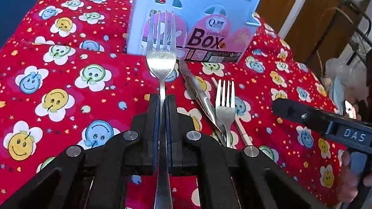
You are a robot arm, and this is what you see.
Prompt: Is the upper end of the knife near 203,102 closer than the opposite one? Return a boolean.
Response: False

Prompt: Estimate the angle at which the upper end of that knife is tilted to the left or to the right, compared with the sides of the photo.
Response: 31 degrees left

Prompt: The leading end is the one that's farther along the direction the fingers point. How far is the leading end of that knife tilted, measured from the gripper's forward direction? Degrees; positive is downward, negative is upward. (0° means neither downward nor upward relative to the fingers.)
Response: -30

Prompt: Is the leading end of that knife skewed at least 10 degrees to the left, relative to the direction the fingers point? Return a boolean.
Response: True

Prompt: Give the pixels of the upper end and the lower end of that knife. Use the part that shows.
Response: 178,60 and 228,143

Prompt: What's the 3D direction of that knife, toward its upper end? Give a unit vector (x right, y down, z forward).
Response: [-0.44, -0.81, 0.39]

